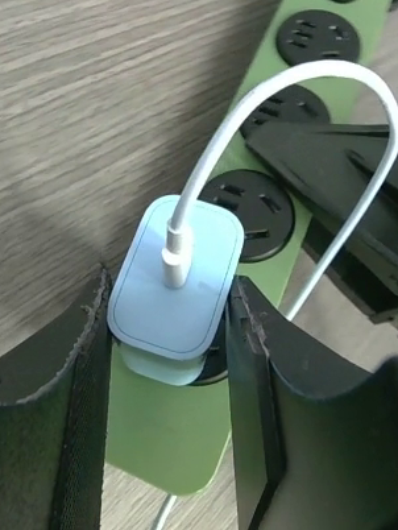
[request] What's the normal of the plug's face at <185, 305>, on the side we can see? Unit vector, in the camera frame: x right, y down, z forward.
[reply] x=0.05, y=-0.35, z=-0.94
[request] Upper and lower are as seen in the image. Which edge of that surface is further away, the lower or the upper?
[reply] upper
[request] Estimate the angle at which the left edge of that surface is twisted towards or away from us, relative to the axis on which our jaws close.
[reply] 1 degree towards
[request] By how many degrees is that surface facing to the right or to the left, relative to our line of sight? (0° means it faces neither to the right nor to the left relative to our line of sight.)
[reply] 1 degree right
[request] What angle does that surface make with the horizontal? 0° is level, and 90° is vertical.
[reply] 43 degrees
